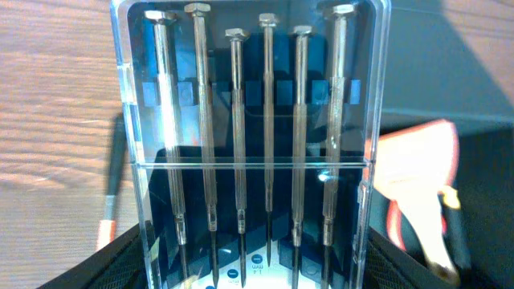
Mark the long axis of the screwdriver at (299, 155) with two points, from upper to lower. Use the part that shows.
(302, 25) and (295, 288)
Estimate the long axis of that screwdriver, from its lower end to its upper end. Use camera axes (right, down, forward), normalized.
x=-0.01, y=-0.98, z=-0.21
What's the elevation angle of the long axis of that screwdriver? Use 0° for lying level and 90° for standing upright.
19 degrees
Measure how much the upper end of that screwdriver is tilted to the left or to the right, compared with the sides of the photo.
right by 1 degree
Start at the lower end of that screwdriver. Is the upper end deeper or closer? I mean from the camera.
closer
